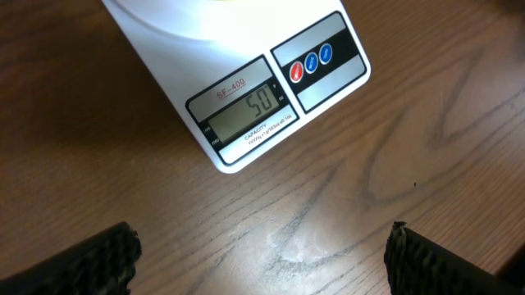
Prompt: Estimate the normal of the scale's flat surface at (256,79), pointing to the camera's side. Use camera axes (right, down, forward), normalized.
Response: [0.29, 0.09, -0.95]

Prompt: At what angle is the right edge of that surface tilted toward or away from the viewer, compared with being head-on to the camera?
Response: away by 16°

